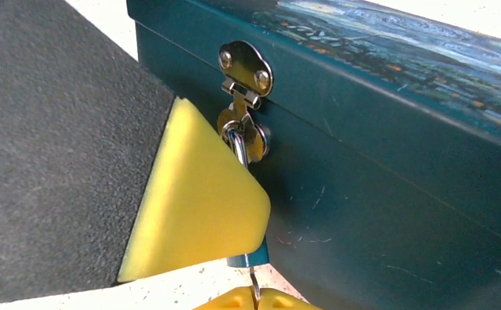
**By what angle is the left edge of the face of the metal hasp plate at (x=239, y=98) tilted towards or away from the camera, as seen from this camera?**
48° away

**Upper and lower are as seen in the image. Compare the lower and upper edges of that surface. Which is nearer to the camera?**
upper

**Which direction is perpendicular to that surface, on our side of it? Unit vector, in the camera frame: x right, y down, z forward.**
(-0.70, 0.37, -0.61)

